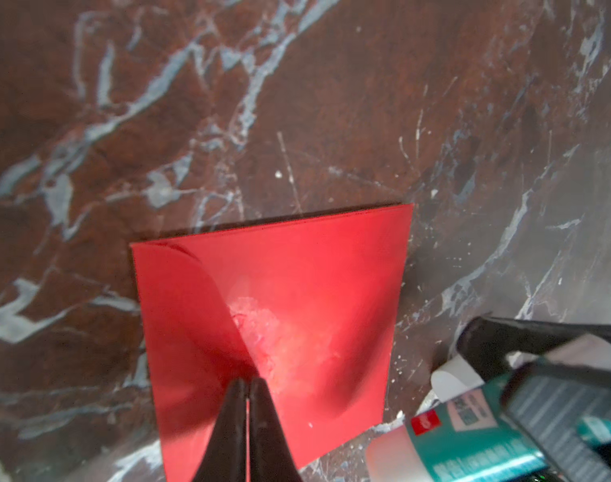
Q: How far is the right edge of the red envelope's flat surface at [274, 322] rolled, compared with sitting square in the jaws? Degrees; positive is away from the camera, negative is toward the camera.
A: 24
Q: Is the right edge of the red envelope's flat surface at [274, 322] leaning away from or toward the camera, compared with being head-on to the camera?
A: Away.
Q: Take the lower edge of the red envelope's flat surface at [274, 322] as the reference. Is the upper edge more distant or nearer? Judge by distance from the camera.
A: Nearer.
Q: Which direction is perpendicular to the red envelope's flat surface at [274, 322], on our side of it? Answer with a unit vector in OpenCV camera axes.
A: (0.59, 0.25, -0.77)
